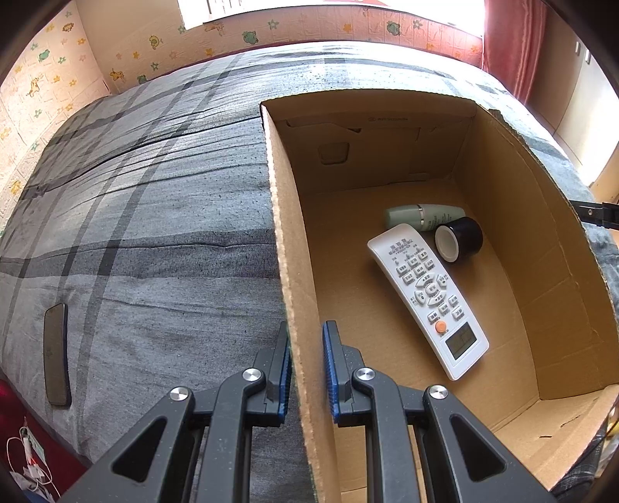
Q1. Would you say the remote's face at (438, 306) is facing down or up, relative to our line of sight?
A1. up

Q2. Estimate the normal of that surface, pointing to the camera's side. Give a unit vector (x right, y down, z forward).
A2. (-0.02, -0.44, -0.90)

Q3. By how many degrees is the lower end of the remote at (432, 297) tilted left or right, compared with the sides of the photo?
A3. 33 degrees right

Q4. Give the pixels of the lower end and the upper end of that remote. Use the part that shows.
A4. (474, 368) and (383, 229)

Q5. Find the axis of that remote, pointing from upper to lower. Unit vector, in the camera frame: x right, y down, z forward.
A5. (0.50, 0.78, -0.39)

